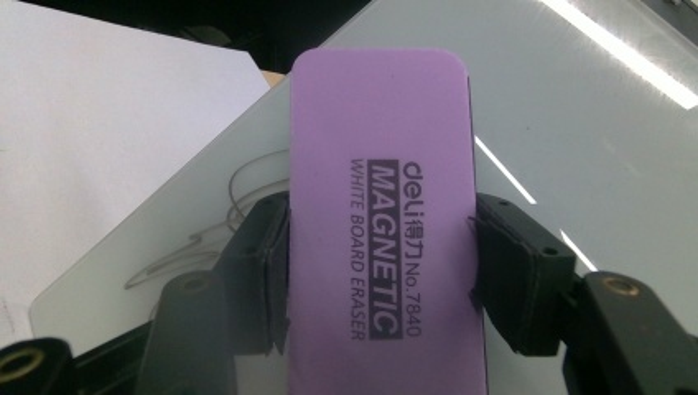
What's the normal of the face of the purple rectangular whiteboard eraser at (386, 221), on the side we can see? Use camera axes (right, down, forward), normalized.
[-0.03, -0.11, -0.99]

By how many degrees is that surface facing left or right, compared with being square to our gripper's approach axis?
Left by 2 degrees

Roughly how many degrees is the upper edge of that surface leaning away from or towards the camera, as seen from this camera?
Away by 2 degrees

